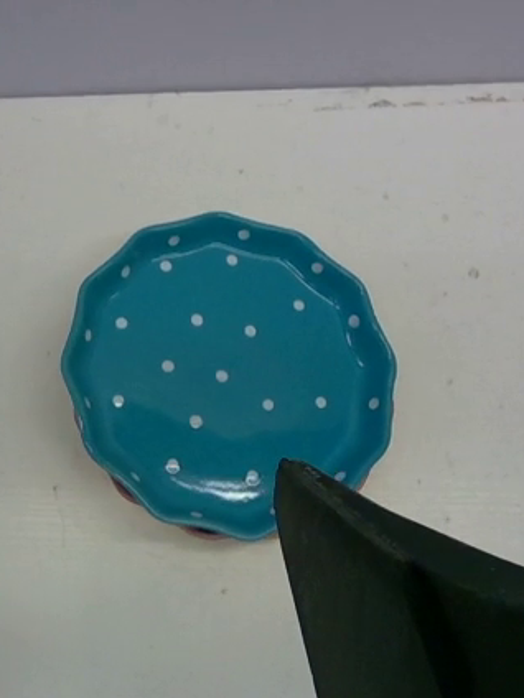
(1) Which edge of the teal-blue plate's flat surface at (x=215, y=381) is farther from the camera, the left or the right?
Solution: right
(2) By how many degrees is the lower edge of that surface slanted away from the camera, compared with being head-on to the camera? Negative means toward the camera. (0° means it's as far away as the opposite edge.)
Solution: -17
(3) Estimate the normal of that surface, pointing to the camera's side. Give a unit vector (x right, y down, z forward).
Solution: [0.29, -0.34, -0.90]
